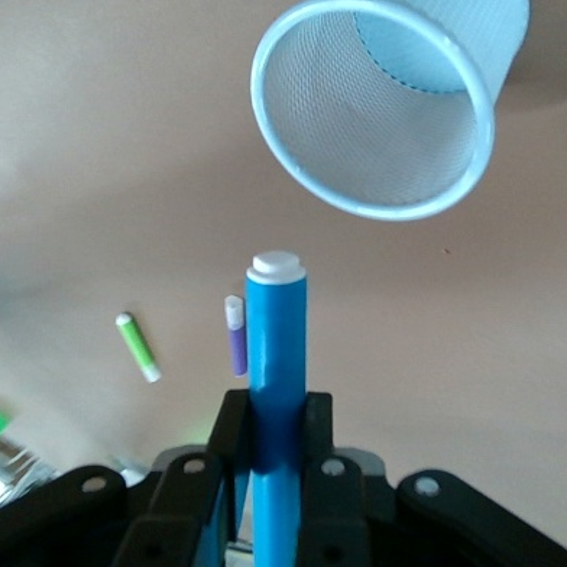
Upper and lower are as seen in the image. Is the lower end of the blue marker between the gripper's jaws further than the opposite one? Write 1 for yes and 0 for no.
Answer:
1
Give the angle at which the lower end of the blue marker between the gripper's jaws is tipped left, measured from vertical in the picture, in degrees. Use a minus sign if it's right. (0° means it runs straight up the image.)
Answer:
0
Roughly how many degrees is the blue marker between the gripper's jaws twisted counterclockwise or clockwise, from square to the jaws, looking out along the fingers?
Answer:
1 deg clockwise
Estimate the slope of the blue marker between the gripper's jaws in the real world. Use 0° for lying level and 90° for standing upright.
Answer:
32 deg
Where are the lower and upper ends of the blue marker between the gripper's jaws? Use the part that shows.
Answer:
(276, 566) and (274, 252)
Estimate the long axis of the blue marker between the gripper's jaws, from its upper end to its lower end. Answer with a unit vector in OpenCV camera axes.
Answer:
[0.00, 0.96, 0.29]
